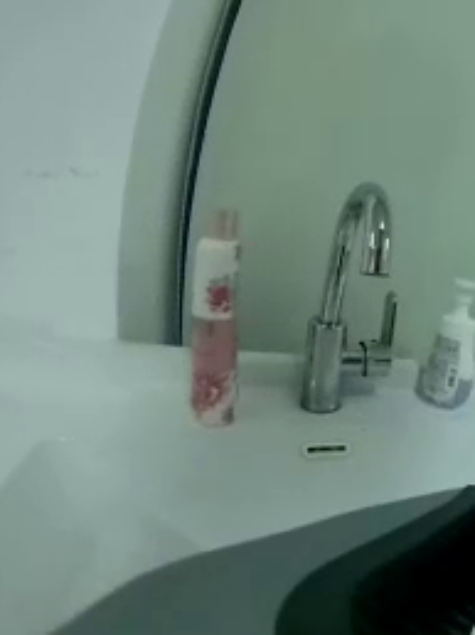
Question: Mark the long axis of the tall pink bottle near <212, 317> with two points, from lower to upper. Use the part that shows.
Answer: <214, 424> and <219, 211>

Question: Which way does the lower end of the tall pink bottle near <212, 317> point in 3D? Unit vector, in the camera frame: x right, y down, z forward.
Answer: [-0.03, 0.98, 0.17]

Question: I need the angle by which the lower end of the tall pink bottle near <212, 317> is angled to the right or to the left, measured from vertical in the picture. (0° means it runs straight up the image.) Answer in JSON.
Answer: {"direction": "left", "degrees": 1}

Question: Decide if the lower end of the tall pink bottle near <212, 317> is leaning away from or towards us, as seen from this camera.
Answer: away

